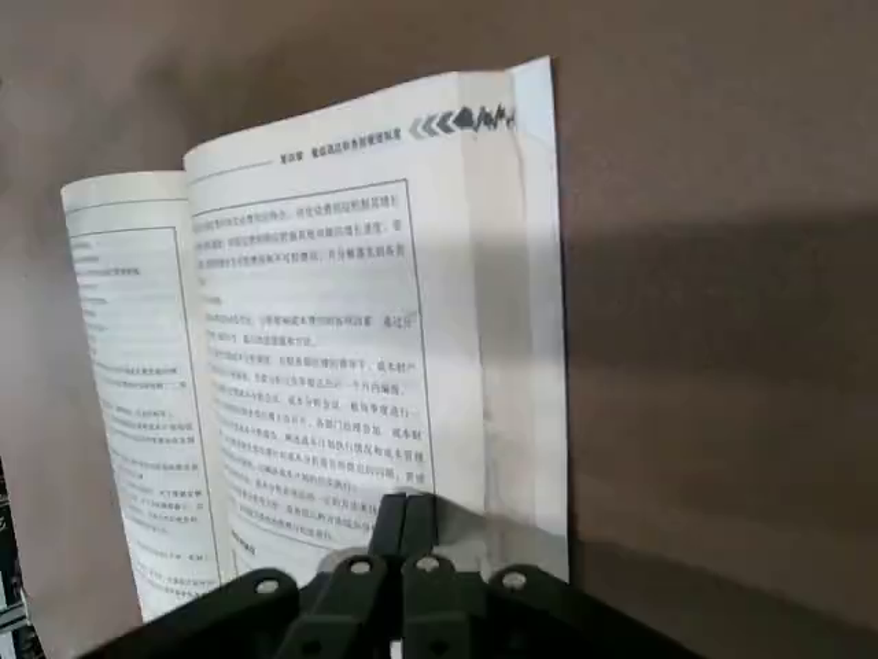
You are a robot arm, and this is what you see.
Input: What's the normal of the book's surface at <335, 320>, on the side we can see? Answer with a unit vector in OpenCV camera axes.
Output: [-0.58, 0.16, -0.80]
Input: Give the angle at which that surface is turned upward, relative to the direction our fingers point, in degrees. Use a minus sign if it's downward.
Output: -5
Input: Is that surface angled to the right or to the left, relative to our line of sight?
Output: left
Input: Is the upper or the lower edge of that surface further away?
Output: lower
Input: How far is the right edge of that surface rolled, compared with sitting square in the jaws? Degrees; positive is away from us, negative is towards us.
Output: -35
